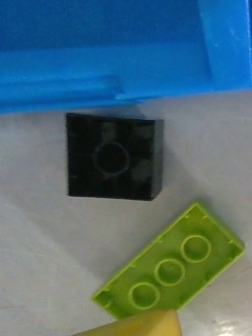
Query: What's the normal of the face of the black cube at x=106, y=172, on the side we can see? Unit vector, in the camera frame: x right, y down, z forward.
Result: x=-0.29, y=0.14, z=-0.95
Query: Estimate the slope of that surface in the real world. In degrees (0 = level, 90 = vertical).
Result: 1°
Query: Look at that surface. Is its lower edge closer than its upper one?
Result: no
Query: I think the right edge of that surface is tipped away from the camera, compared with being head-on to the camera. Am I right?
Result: no
